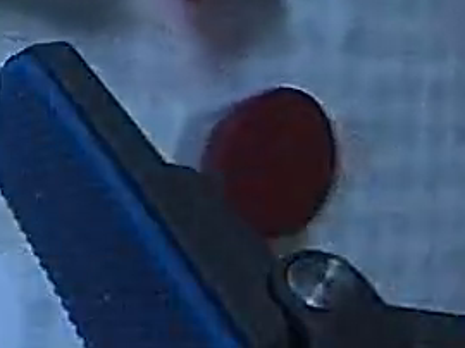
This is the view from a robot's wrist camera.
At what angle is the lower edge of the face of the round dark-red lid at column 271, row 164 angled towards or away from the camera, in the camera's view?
Towards by 4 degrees.
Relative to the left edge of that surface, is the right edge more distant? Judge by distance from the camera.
Yes.
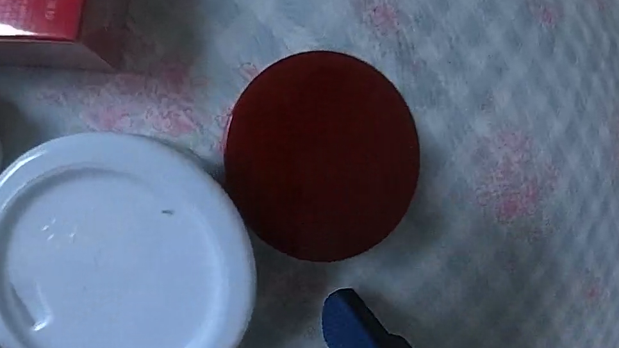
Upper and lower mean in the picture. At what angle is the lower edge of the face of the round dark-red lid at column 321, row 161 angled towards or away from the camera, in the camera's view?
Away by 3 degrees.
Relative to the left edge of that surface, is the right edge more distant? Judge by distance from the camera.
Yes.
